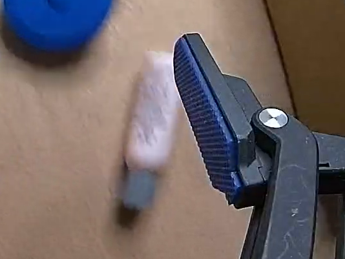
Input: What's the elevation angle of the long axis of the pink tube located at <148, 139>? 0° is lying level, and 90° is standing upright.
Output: 4 degrees
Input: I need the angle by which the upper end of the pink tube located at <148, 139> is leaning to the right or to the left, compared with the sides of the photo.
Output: to the right by 11 degrees
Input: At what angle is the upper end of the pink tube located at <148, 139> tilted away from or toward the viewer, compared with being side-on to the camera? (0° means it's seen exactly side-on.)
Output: toward the viewer by 3 degrees
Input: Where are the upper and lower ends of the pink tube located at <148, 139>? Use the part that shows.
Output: <163, 51> and <129, 225>
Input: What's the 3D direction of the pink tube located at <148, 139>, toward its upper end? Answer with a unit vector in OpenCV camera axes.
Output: (0.15, -0.99, -0.01)
